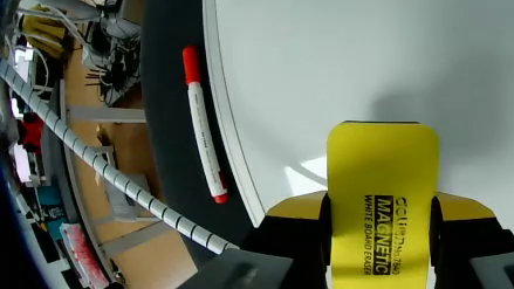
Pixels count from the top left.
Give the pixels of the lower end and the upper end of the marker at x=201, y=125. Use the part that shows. x=223, y=203 and x=190, y=45
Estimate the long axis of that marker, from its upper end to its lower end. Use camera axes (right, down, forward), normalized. (0.26, 0.96, -0.03)
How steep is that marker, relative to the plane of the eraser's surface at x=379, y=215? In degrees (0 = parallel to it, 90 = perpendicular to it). 2°
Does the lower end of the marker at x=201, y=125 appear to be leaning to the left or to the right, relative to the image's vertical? To the right
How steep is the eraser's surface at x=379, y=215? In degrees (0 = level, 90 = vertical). 3°
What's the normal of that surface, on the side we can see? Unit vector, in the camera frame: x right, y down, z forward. (-0.49, 0.07, -0.87)
